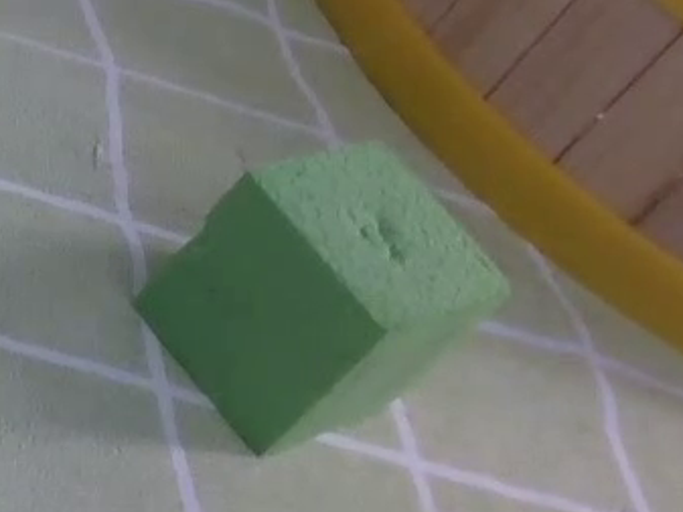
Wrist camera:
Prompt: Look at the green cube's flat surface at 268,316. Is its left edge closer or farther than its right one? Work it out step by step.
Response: Normal (right, down, forward): (-0.56, 0.17, -0.81)
Result: farther

